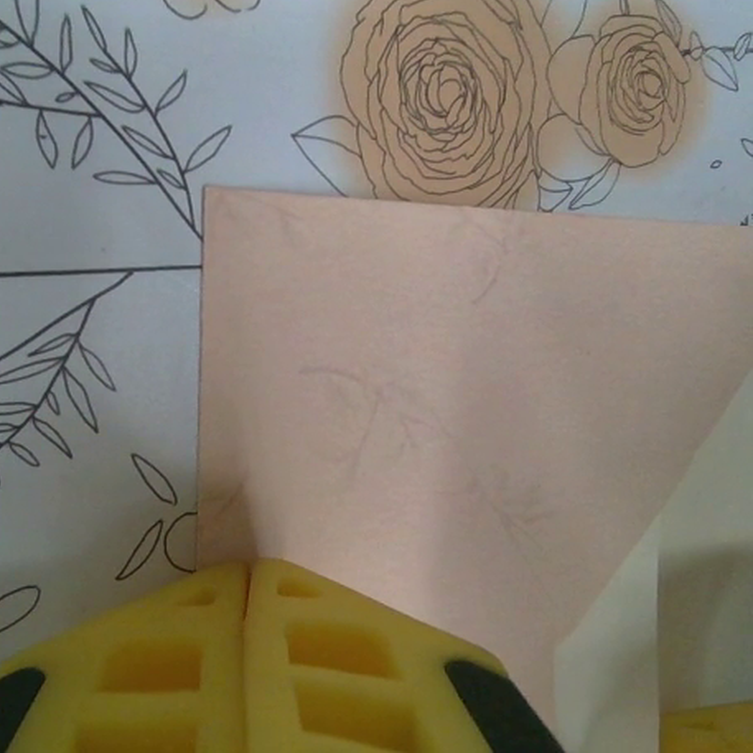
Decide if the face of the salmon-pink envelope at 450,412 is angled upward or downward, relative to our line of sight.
Downward.
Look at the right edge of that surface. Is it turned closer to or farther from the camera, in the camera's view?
Farther from the camera.
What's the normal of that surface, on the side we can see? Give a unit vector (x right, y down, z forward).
x=0.54, y=0.13, z=-0.83
